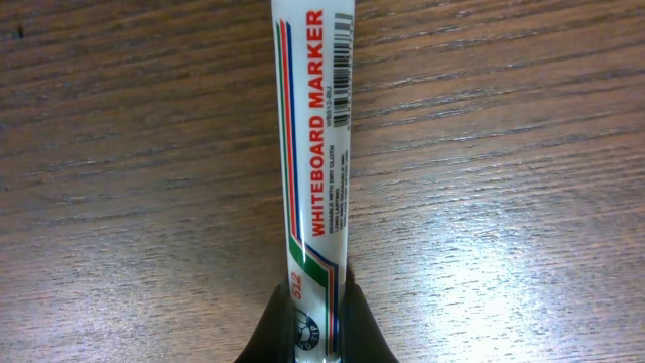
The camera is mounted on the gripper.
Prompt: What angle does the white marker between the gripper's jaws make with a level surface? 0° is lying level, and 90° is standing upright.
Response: 1°

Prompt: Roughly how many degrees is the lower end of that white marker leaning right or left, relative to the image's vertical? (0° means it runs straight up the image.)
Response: Right by 1°

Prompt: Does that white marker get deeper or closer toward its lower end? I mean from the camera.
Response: Deeper

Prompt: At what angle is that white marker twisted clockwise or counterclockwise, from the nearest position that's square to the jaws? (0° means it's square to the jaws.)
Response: Counterclockwise by 1°

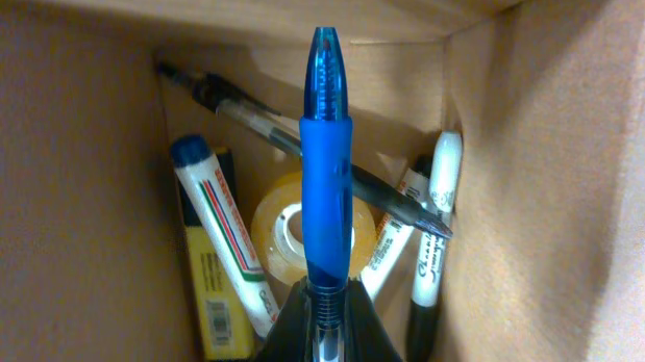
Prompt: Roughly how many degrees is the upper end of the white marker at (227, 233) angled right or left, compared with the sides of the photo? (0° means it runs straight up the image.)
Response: Left by 25°

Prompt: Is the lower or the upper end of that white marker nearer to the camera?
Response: The upper end

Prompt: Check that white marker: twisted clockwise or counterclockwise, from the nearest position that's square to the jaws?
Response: Counterclockwise

